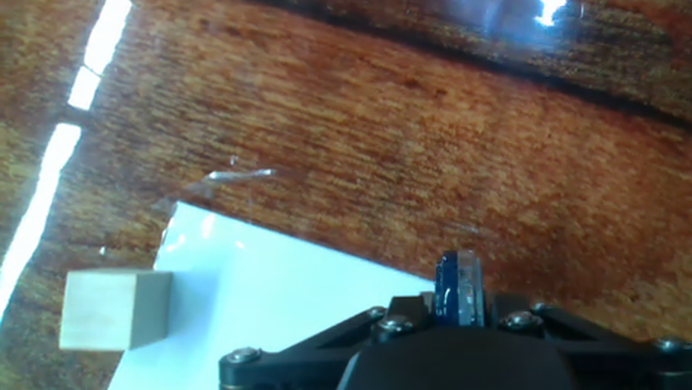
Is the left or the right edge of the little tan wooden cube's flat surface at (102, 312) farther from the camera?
Left.
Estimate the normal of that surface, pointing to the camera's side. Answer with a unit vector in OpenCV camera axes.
(-0.21, -0.04, -0.98)
